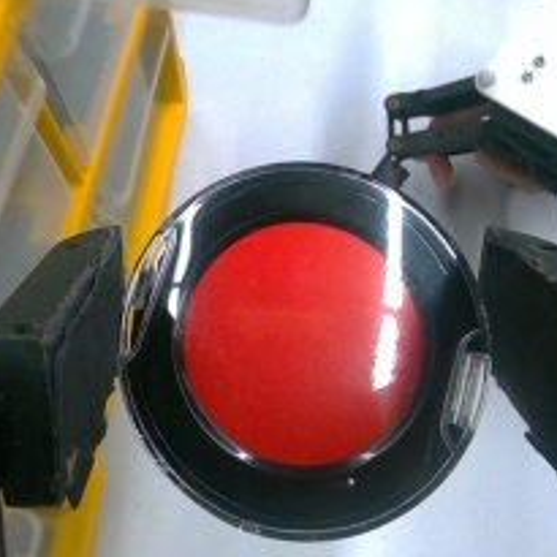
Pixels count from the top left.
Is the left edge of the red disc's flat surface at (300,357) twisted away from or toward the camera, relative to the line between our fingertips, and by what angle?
1 degree away from the camera.
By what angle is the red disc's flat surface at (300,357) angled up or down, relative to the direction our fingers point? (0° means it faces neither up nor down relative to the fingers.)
27 degrees up.
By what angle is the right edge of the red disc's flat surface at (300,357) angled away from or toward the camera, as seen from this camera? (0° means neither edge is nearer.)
4 degrees away from the camera.
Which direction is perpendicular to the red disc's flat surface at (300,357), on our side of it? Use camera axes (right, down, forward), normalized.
x=0.03, y=-0.06, z=-1.00
